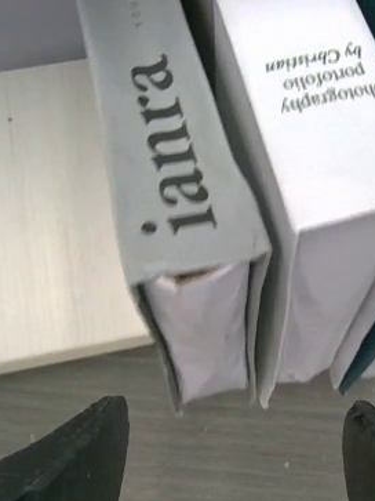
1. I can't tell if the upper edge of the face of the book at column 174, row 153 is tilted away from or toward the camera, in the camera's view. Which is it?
Away from the camera.
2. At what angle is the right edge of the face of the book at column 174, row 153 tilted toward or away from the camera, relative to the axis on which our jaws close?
Toward the camera by 4 degrees.
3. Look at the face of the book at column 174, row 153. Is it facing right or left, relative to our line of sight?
Left.
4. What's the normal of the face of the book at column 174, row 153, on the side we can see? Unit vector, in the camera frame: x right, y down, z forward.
(-0.15, -0.48, -0.86)
